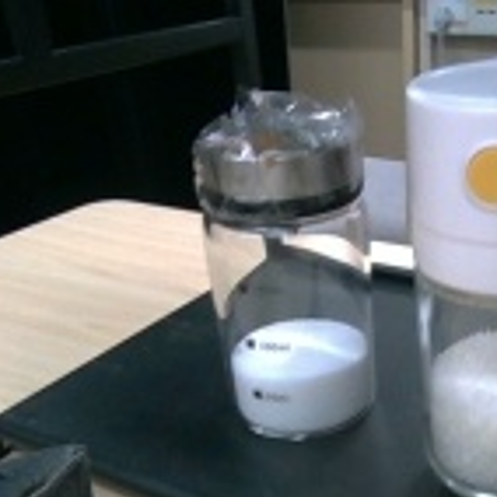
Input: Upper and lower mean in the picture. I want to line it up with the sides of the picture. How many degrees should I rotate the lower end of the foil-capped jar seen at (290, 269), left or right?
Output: turn it 6° left
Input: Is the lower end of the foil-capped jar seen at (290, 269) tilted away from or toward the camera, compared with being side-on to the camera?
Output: away
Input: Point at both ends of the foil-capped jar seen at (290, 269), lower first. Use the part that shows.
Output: (308, 437) and (272, 87)
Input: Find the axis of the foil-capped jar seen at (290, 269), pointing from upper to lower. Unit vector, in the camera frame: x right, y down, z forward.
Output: x=0.11, y=0.94, z=0.32
